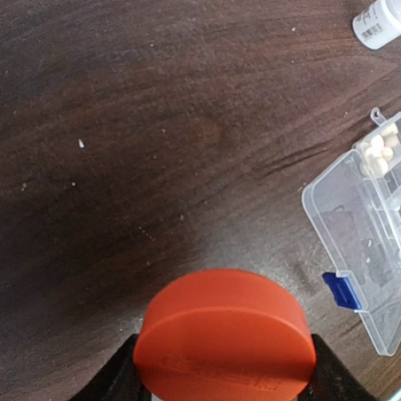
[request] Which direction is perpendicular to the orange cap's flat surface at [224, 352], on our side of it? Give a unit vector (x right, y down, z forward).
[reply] [-0.07, 0.29, -0.95]
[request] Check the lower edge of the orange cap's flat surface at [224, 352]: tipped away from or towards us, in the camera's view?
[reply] Away
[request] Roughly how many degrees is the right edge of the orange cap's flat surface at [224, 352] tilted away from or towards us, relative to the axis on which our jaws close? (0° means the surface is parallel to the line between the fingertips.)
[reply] 0 degrees
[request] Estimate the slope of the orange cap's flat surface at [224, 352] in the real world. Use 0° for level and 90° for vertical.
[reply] 25 degrees
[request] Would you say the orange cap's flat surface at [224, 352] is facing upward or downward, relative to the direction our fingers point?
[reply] Up
